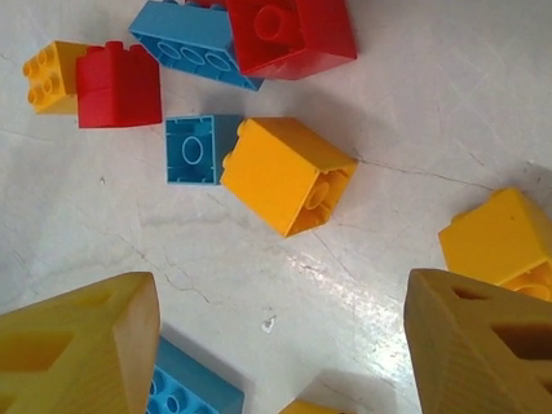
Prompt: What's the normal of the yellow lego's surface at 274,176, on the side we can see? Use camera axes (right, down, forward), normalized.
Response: (-0.58, 0.14, -0.81)

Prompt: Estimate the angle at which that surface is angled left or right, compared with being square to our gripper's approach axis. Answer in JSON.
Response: {"direction": "left", "degrees": 38}

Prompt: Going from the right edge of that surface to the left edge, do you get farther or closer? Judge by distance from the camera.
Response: farther

